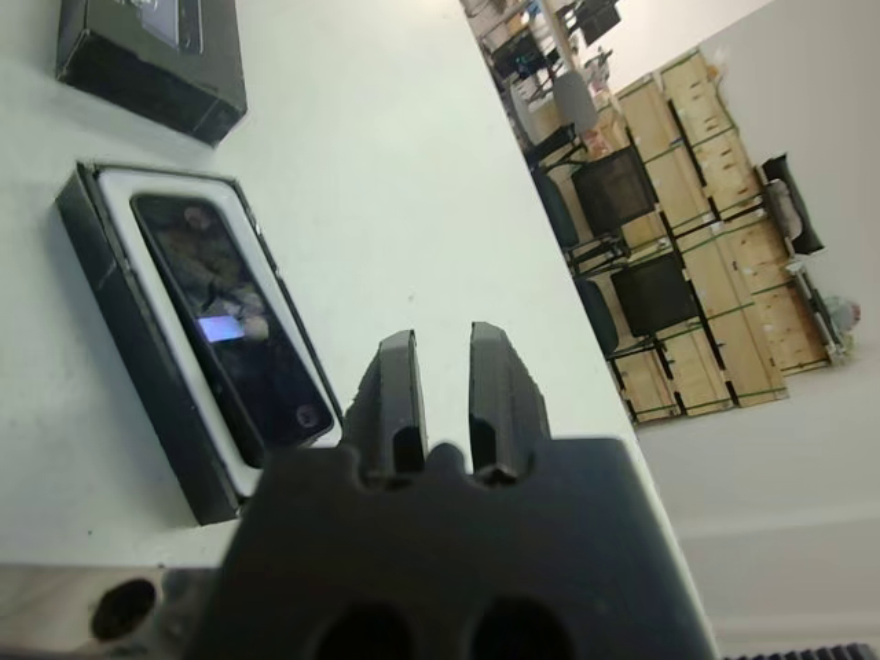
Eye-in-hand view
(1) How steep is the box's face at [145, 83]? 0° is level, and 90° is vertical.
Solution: 86°
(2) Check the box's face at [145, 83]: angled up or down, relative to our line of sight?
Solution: down
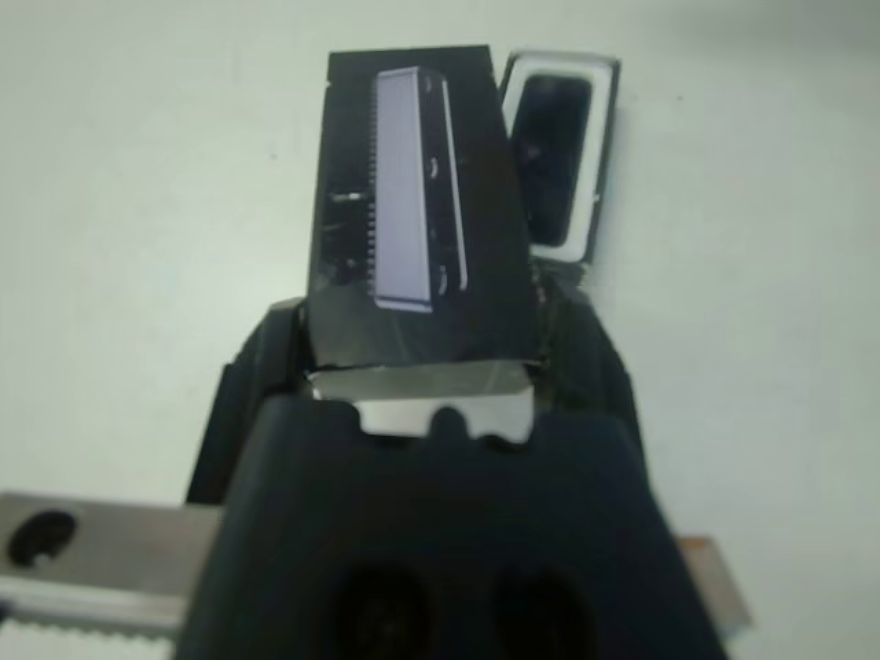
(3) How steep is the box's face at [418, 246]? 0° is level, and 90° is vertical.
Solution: 6°
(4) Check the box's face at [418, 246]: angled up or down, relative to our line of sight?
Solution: up
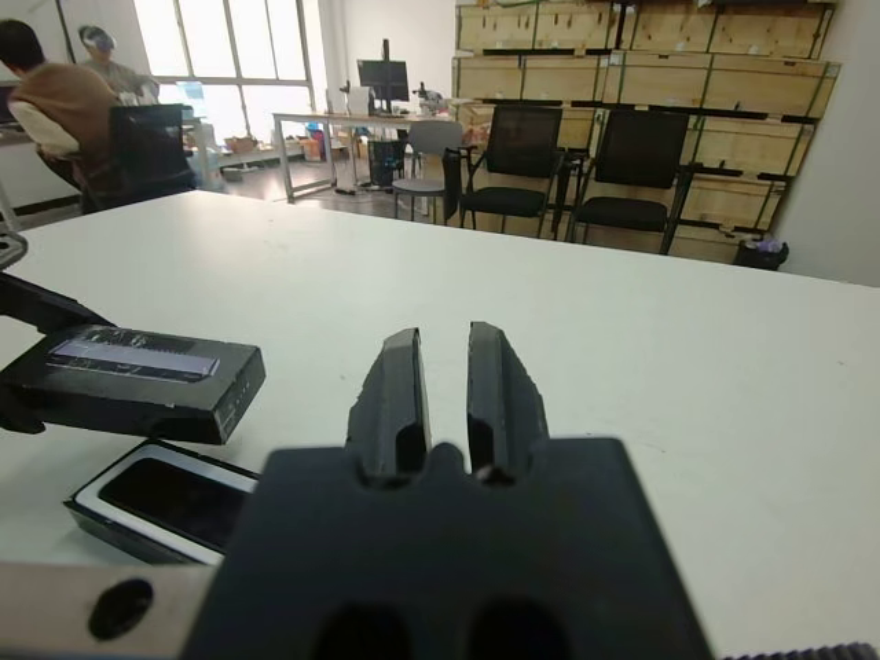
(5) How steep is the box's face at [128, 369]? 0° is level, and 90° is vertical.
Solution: 10°
